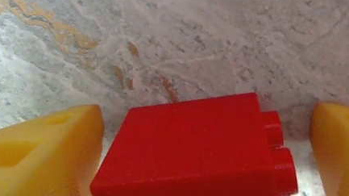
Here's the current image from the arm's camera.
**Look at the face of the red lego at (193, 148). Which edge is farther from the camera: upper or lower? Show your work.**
Normal (right, down, forward): [-0.19, -0.87, -0.46]
Result: upper

